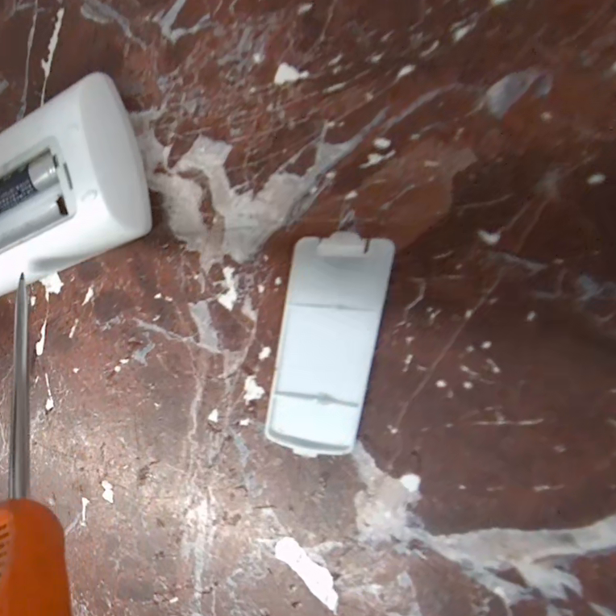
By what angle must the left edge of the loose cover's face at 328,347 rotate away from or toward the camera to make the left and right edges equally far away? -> turn it toward the camera by 5°
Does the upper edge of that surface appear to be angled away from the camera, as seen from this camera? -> no
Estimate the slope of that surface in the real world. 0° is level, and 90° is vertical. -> 1°
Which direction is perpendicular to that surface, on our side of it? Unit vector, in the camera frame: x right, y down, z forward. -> [-0.11, 0.09, -0.99]
